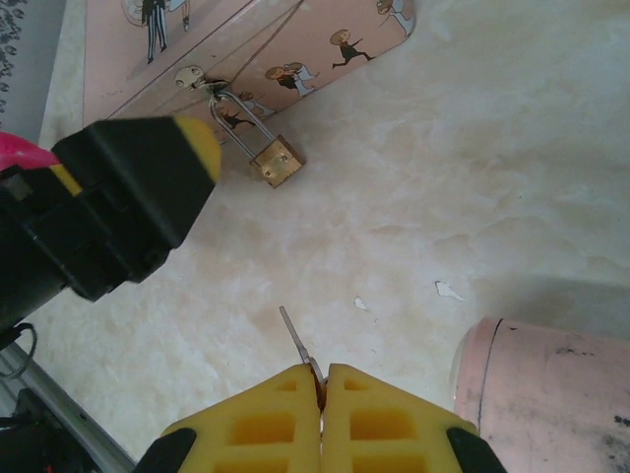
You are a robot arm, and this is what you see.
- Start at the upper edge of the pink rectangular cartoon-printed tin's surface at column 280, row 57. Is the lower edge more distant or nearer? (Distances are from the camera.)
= more distant
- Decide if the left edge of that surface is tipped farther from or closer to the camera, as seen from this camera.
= closer
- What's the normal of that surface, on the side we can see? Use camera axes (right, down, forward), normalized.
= (0.14, 0.97, -0.22)
